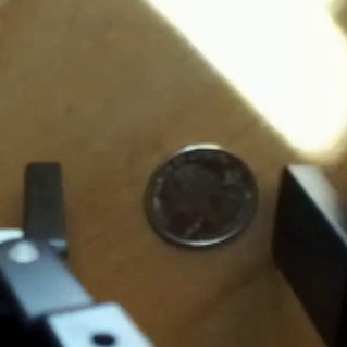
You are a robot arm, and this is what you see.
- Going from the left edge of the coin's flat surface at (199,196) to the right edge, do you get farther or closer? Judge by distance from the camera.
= farther
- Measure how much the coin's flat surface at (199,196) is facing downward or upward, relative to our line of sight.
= downward by 24 deg
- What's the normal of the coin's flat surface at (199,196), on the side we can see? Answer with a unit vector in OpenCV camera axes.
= x=0.14, y=0.38, z=-0.91
